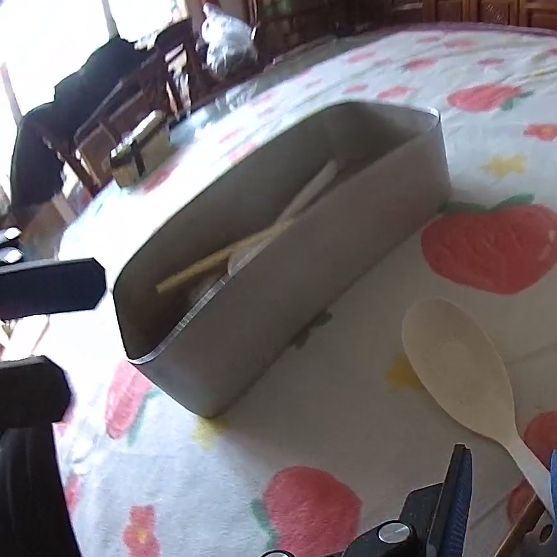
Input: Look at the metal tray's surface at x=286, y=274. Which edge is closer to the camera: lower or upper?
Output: Upper
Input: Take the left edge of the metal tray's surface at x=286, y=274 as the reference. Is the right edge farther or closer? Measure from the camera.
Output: Farther
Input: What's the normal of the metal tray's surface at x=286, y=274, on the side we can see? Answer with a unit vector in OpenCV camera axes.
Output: (0.48, 0.38, -0.79)
